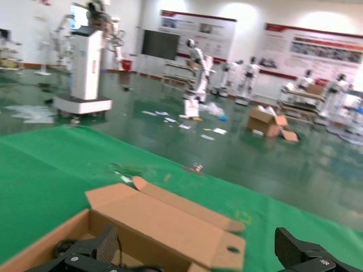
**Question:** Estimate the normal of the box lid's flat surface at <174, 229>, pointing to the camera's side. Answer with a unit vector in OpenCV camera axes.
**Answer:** (0.30, -0.95, -0.04)

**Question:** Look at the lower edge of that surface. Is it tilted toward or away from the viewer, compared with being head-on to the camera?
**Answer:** Toward the viewer.

